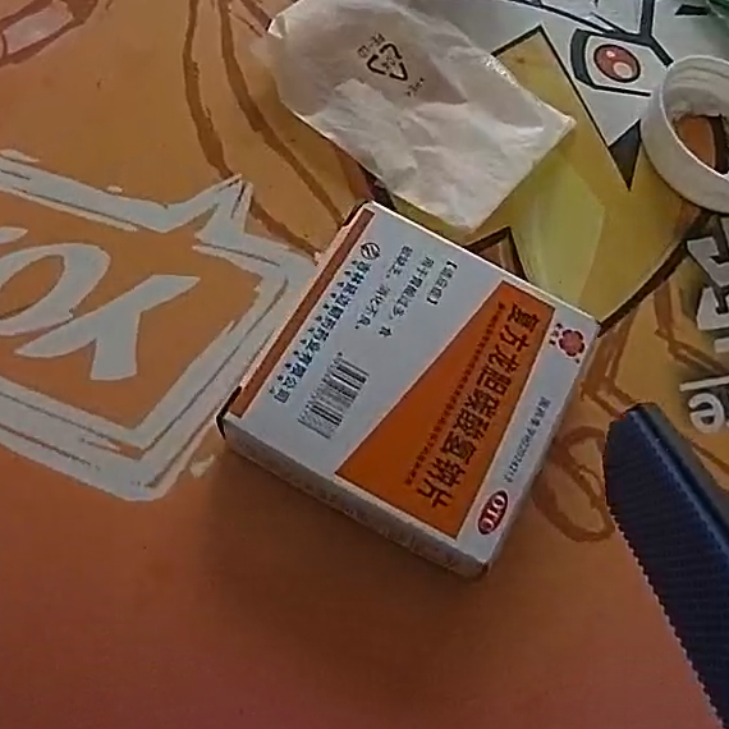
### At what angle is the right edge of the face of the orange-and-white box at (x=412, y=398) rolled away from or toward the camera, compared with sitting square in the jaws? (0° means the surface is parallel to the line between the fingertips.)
1 degree away

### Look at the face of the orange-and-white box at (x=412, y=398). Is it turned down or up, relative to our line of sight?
up

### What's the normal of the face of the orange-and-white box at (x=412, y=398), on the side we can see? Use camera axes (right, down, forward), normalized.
x=0.12, y=-0.33, z=-0.94

